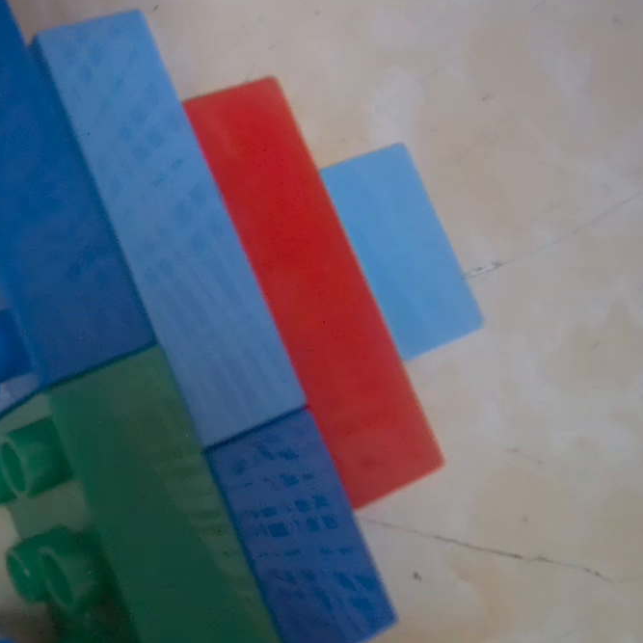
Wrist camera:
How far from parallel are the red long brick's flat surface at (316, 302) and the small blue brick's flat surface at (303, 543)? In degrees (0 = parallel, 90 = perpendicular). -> 2°
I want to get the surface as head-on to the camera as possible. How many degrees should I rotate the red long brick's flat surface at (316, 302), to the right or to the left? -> Turn it 42° left
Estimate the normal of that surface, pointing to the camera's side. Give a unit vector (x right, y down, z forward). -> (0.65, -0.26, -0.71)
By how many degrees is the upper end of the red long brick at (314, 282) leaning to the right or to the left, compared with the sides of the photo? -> 23° left
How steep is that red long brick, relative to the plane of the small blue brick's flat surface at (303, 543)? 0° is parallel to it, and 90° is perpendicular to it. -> 0°
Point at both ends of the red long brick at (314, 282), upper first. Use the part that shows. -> (225, 75) and (404, 494)
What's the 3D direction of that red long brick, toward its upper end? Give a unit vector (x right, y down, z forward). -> (-0.39, -0.92, -0.02)
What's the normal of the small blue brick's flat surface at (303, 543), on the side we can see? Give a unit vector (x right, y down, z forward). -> (0.67, -0.27, -0.69)
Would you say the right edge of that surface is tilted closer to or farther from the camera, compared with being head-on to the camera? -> Farther
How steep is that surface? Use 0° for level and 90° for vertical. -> 2°
